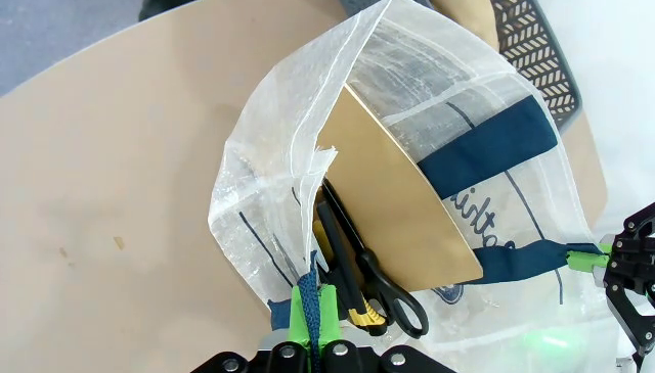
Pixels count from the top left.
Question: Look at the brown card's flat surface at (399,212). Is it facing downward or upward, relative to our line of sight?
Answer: down

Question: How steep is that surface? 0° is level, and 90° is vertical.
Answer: 72°

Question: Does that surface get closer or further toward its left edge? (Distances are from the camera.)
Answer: further

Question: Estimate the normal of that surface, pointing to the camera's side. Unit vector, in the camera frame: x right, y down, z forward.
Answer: (-0.52, 0.57, -0.64)

